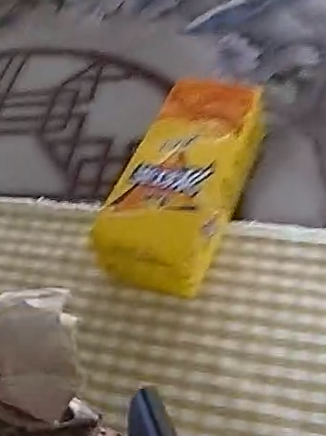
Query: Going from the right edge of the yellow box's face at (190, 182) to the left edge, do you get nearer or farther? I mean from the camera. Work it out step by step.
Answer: Normal (right, down, forward): [-0.16, -0.65, -0.74]
Result: Farther
